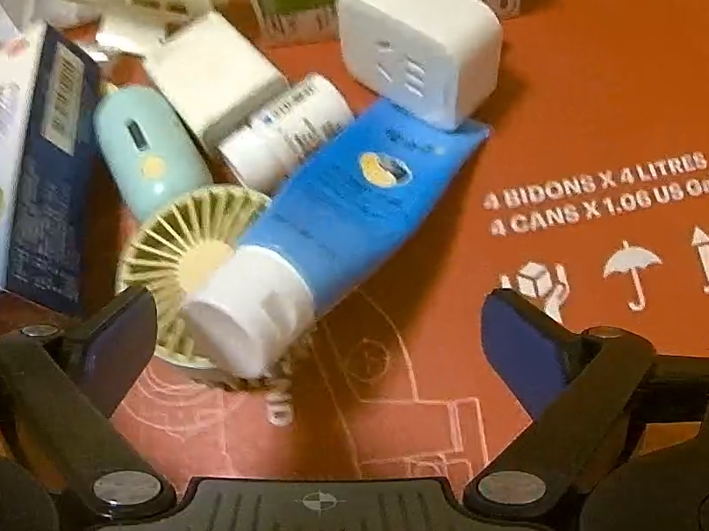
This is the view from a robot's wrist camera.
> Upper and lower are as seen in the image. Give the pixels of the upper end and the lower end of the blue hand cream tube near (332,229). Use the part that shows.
(455,97) and (206,357)
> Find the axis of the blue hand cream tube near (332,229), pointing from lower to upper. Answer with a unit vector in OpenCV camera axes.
x=0.53, y=-0.62, z=0.58
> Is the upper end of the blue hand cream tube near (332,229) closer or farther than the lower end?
farther
